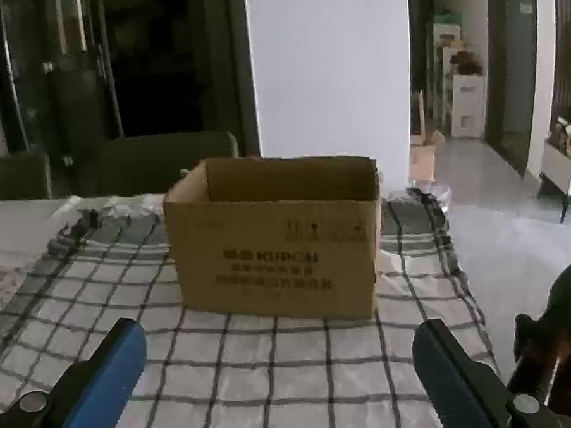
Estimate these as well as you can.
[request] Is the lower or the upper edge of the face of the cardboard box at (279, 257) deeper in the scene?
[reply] Lower.
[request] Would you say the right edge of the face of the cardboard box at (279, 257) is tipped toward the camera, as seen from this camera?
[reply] Yes.
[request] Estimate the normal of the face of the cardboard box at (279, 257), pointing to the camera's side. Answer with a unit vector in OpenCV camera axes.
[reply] [-0.17, 0.45, -0.88]
